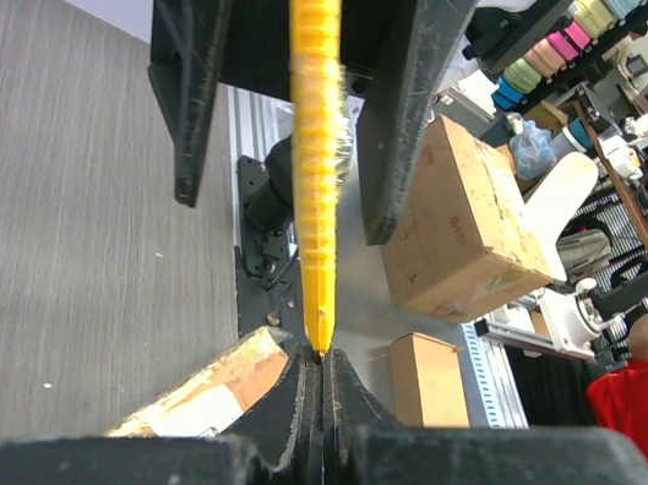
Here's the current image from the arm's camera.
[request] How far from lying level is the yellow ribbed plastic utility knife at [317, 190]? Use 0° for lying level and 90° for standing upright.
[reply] 38 deg
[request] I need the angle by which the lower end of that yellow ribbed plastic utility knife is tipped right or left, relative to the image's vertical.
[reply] Right by 1 deg
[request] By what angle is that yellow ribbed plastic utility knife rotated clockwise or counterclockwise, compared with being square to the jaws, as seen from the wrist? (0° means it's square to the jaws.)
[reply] Counterclockwise by 1 deg
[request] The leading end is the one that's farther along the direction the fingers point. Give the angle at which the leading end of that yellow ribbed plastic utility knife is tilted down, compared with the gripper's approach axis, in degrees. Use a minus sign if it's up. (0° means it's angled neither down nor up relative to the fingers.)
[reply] -58
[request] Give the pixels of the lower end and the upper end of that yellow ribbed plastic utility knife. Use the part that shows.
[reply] [319, 355] and [314, 0]
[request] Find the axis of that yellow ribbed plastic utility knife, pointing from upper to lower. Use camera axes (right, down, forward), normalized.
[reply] x=0.01, y=0.98, z=0.21
